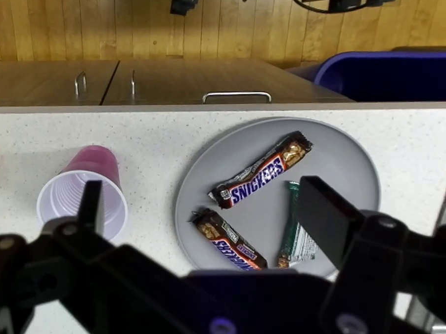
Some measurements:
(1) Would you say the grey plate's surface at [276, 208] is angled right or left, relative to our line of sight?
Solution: Right.
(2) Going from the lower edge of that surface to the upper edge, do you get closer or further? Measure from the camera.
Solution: Closer.
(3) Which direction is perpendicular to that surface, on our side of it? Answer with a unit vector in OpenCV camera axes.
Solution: x=0.21, y=0.41, z=-0.89
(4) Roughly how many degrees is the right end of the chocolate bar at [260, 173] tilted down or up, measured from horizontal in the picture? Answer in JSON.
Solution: {"direction": "up", "degrees": 36}
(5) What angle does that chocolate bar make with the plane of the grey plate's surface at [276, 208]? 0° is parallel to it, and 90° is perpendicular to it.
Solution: 3°.
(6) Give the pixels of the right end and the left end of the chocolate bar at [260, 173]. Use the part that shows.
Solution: [307, 139] and [216, 205]
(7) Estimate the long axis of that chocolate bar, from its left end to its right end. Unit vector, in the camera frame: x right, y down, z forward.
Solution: x=0.79, y=-0.61, z=-0.03
